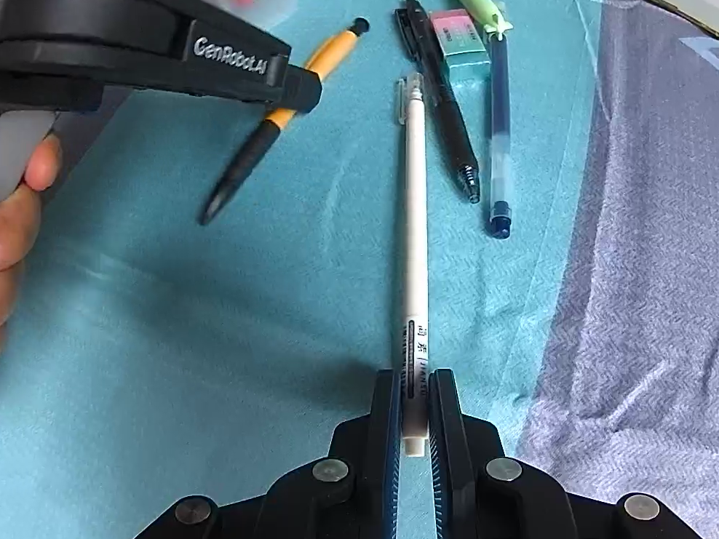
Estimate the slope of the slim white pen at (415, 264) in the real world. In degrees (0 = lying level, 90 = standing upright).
2°
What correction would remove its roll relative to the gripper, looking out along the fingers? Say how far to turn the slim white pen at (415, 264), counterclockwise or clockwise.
0°
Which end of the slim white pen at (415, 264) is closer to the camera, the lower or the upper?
lower
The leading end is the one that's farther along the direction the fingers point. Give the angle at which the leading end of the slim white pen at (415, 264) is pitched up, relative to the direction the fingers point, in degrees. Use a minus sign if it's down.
49
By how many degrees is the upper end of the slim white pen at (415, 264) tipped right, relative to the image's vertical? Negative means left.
0
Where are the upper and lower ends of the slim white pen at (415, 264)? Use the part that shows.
(415, 73) and (415, 455)
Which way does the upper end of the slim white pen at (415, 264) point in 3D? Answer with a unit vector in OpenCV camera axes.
[0.06, -0.90, 0.44]
